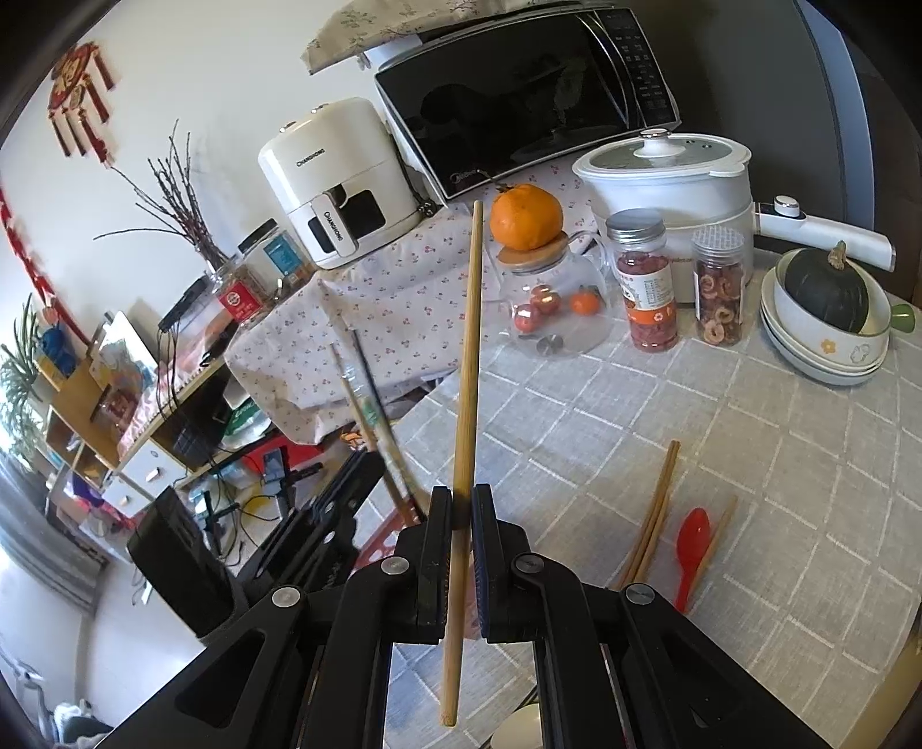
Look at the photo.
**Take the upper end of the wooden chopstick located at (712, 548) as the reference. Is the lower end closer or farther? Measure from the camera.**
Closer.

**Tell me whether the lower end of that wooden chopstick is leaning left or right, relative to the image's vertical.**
Left.

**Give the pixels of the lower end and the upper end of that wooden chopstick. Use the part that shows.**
(685, 599) and (734, 495)

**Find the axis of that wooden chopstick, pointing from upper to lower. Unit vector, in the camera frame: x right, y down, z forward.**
[-0.65, 0.67, -0.37]

